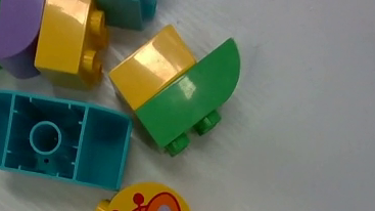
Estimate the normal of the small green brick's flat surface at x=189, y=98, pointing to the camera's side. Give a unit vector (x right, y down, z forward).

[0.08, -0.19, -0.98]

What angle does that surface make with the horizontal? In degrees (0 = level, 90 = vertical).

1°

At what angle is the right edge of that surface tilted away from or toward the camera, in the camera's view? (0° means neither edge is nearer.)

5° away

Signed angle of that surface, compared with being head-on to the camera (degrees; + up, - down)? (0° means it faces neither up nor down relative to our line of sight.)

12

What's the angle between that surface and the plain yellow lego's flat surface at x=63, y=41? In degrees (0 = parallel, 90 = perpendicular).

0°

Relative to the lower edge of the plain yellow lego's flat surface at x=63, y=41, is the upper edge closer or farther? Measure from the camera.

Farther

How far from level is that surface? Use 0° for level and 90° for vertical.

1°

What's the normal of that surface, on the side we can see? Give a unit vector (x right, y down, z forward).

[0.09, -0.19, -0.98]

